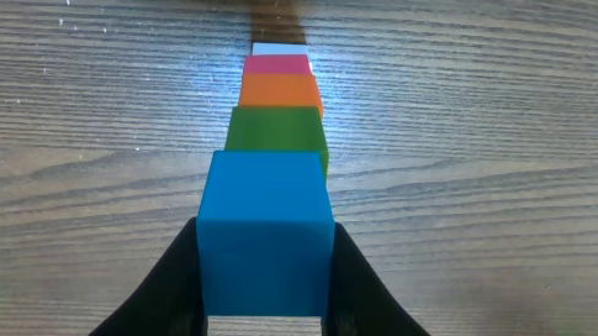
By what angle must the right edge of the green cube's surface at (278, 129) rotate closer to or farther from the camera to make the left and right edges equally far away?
Turn it closer to the camera by 2°.
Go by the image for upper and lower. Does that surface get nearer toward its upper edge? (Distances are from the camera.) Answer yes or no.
No.
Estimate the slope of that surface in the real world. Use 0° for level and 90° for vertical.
79°.
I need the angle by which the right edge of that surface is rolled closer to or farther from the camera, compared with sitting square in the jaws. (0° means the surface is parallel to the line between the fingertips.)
Closer by 1°.
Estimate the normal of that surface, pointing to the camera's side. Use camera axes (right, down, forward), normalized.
x=0.05, y=-0.72, z=-0.69
